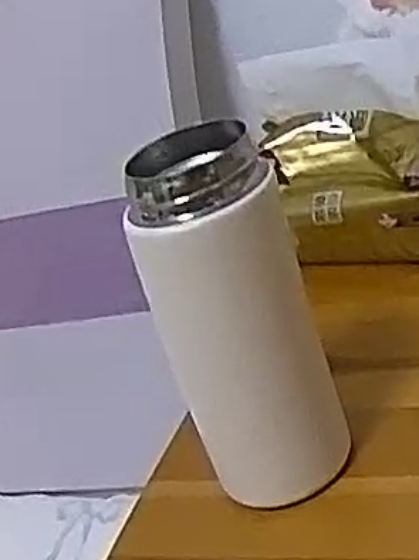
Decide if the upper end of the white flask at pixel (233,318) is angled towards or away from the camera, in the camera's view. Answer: Towards.
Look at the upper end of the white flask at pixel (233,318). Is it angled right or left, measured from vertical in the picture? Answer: Left.
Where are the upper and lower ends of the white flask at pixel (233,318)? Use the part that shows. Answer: (181,127) and (298,504)
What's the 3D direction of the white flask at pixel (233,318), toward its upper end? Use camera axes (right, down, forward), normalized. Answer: x=-0.30, y=-0.86, z=-0.41
